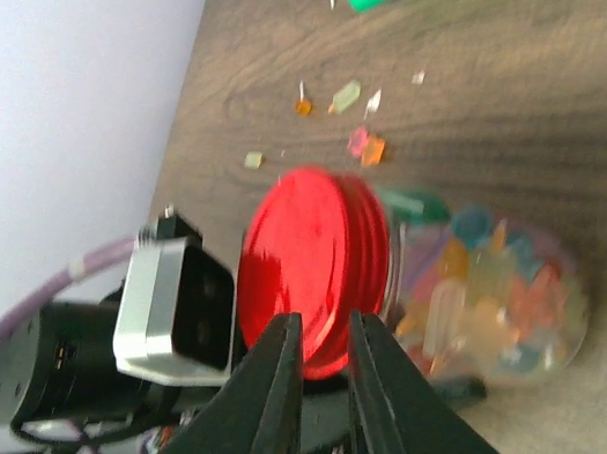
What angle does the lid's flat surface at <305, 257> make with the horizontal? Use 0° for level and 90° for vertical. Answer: 2 degrees
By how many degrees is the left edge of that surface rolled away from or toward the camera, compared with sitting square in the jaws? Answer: away by 53 degrees
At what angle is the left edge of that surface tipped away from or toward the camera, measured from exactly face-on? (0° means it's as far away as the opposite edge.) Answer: away by 56 degrees
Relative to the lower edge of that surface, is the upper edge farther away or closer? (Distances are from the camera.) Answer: farther away
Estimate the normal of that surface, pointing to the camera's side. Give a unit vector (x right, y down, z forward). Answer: (-0.83, -0.15, -0.54)
